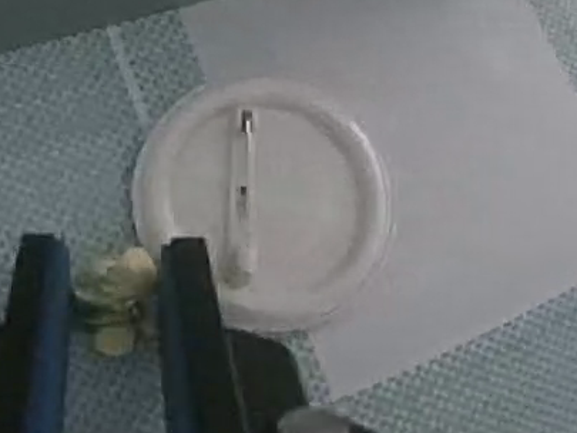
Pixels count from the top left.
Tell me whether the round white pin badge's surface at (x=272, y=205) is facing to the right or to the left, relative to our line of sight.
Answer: Right
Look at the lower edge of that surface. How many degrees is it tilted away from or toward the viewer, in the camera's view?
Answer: Toward by 18°
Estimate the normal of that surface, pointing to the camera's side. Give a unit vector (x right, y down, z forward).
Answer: (0.31, -0.29, -0.91)
